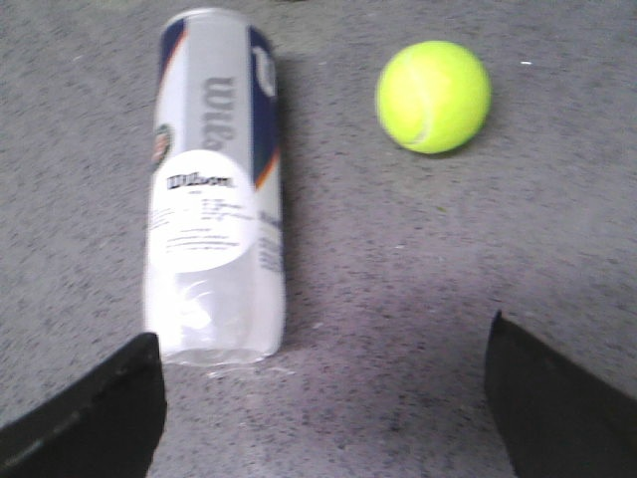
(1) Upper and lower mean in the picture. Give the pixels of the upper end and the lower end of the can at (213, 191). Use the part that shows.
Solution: (212, 8) and (213, 364)
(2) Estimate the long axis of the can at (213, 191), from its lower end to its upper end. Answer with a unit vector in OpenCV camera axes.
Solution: x=-0.08, y=-0.93, z=0.36
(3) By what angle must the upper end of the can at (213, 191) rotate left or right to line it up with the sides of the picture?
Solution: 0 degrees
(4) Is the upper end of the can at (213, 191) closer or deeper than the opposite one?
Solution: deeper
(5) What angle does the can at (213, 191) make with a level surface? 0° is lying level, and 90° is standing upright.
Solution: 1 degree
